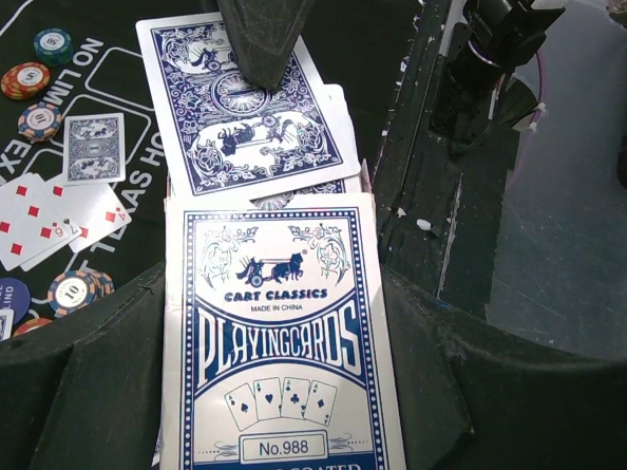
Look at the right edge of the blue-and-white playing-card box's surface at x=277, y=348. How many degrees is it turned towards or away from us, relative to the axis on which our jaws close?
3° away from us
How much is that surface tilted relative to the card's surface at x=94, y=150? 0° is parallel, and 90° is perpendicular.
4°
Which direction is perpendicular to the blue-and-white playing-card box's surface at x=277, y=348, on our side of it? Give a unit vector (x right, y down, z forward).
[0.12, -0.35, -0.93]
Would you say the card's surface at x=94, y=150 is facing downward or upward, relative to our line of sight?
upward
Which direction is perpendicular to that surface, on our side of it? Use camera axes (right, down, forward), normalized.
[0.19, -0.35, -0.92]
